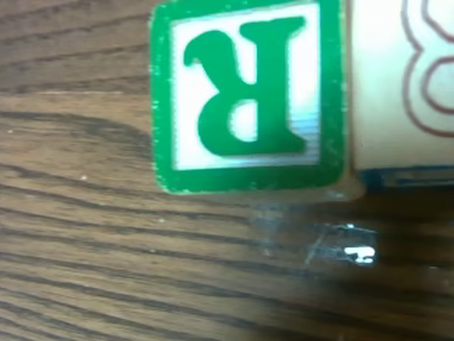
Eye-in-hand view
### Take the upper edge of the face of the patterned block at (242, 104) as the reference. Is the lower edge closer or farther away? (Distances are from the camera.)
closer

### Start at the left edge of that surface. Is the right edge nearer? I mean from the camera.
yep

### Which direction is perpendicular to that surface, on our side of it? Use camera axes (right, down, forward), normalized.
(-0.37, -0.12, -0.92)

